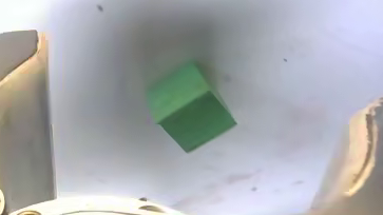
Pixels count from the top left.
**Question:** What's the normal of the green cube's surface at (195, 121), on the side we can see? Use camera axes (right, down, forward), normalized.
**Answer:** x=0.33, y=0.54, z=-0.78

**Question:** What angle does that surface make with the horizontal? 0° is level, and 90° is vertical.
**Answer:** 5°

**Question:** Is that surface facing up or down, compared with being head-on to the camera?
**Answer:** down

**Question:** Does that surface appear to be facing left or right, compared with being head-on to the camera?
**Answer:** right

